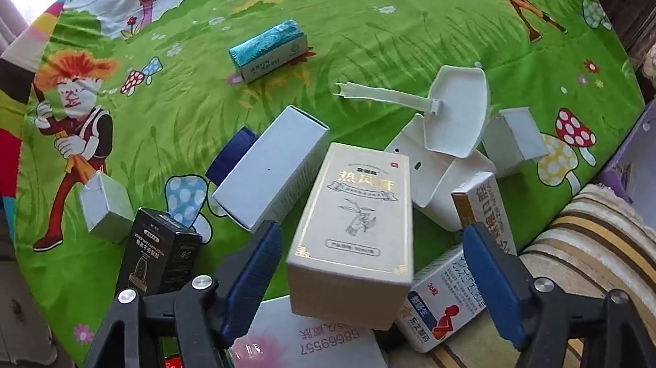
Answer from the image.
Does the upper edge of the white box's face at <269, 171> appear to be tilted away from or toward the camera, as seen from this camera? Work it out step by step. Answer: Normal (right, down, forward): [-0.04, -0.35, -0.94]
Result: Away
